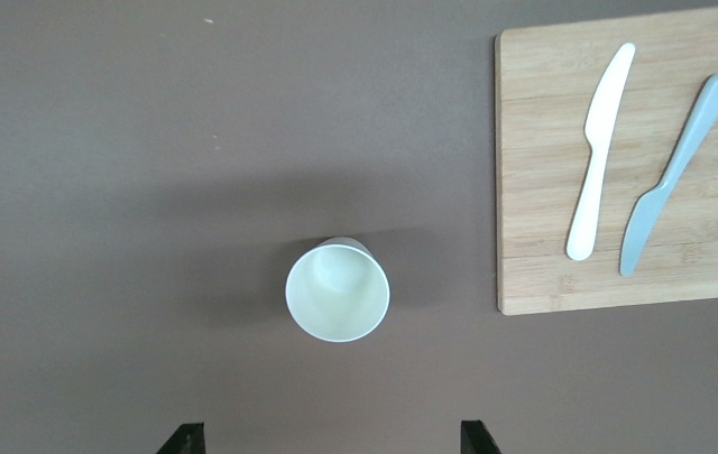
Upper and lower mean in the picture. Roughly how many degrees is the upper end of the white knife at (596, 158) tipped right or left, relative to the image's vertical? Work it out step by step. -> Ends: upper (616, 43); lower (579, 260)
Result: right by 10 deg
